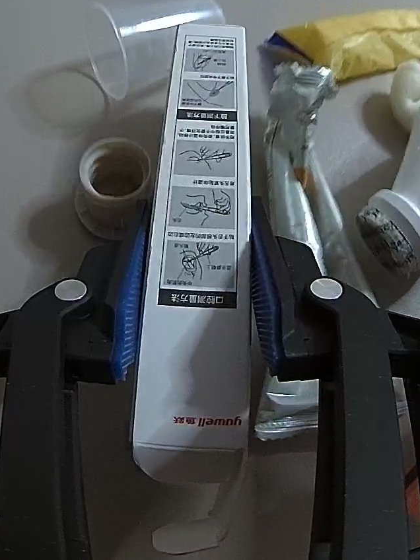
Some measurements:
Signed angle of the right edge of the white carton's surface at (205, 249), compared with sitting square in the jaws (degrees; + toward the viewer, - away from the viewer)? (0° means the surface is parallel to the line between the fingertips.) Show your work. Normal (right, down, forward): [0.09, -0.25, -0.96]
Line between the fingertips: [1.00, 0.00, 0.03]
Result: -3
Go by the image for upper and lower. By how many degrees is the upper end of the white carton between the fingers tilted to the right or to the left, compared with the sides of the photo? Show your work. Ends: upper (215, 25); lower (184, 482)
Result: Right by 4 degrees
